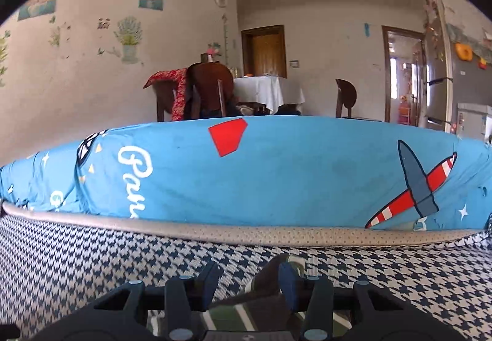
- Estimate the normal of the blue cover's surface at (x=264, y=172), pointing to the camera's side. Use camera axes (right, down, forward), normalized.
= [-0.20, -0.01, -0.98]
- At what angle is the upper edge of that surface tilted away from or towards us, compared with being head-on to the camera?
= 0°.
